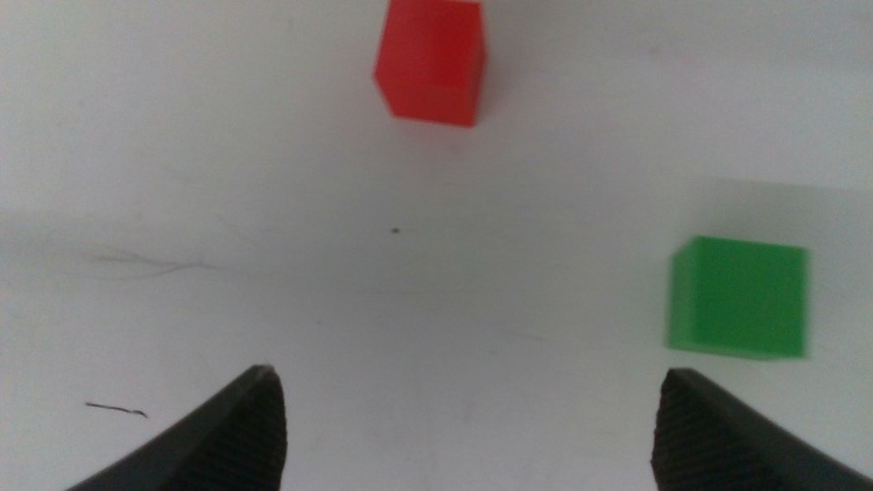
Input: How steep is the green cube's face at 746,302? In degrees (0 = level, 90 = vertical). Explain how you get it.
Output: Normal (right, down, forward): x=-0.16, y=-0.23, z=-0.96
Up: x=-0.10, y=-0.23, z=-0.97
Result: 3 deg
